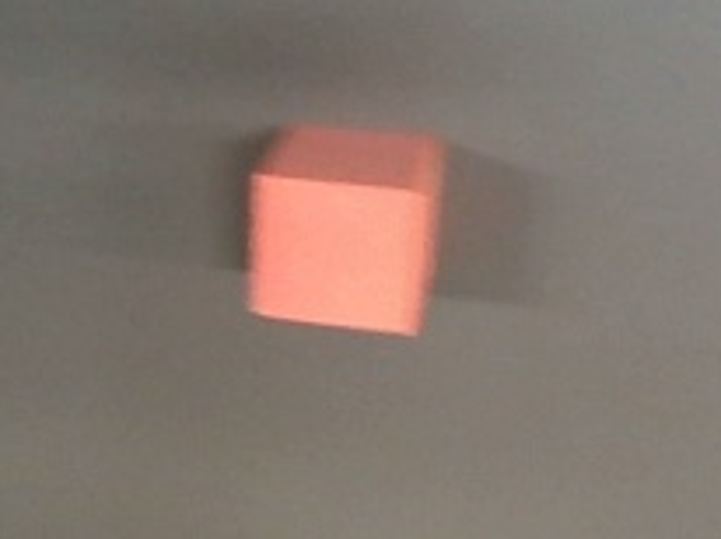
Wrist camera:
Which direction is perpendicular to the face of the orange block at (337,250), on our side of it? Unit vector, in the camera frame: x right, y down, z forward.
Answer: (-0.17, 0.43, -0.89)
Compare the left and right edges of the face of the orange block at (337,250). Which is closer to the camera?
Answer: Right
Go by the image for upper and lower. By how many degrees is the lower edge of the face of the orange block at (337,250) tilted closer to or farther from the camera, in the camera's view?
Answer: 25 degrees farther
